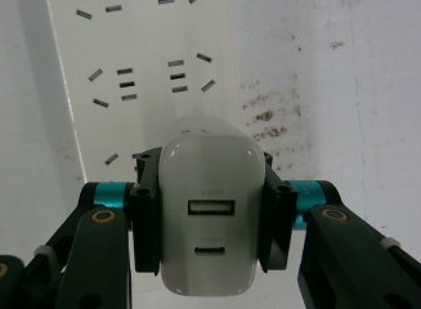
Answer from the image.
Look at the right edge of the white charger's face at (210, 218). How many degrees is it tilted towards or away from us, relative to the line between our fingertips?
0 degrees

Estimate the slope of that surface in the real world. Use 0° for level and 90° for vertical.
7 degrees

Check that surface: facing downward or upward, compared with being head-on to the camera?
Downward

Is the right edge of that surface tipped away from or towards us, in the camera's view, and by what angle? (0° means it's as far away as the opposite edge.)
8 degrees away from us

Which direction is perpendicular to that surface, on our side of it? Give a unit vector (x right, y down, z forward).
(0.13, 0.25, -0.96)

